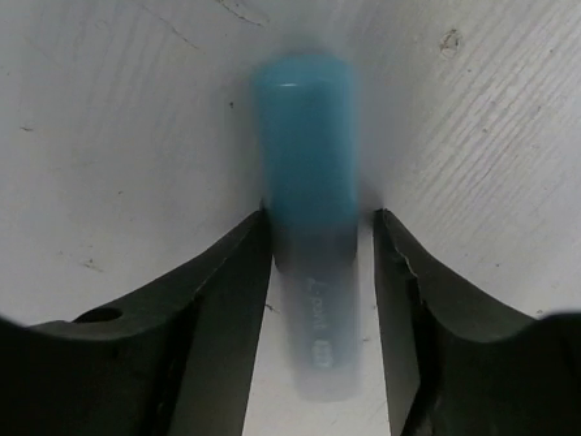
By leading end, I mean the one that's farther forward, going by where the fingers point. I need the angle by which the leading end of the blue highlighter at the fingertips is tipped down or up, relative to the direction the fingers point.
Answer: 68° up.
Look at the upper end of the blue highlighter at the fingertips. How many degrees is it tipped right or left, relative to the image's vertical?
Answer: 4° left.
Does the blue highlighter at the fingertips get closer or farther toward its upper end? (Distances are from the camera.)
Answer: Closer.
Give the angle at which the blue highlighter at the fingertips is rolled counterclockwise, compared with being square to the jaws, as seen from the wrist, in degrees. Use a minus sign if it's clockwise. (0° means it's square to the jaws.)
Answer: 2
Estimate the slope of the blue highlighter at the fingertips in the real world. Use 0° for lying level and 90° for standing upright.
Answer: 1°.
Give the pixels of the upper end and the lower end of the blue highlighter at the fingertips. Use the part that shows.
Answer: (302, 54) and (328, 400)
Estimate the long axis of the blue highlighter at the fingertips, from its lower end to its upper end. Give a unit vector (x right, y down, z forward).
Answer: (-0.09, -0.81, -0.58)
